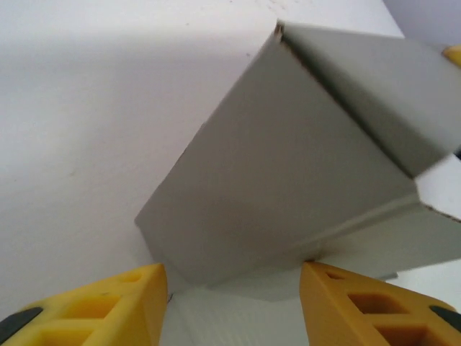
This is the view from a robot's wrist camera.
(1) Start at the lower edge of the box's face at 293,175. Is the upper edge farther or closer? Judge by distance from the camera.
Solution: closer
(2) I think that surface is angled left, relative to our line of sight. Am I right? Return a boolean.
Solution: true
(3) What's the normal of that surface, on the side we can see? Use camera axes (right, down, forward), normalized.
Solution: (-0.54, 0.48, -0.69)
